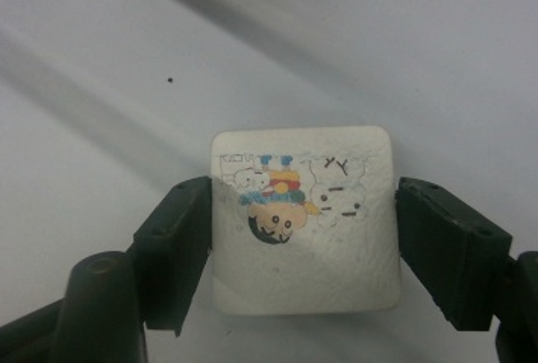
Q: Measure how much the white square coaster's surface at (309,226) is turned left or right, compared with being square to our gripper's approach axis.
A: left by 3°
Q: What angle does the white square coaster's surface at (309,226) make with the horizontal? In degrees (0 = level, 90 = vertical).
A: 6°
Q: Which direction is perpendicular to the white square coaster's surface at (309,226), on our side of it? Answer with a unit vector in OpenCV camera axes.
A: (-0.05, -0.06, -1.00)
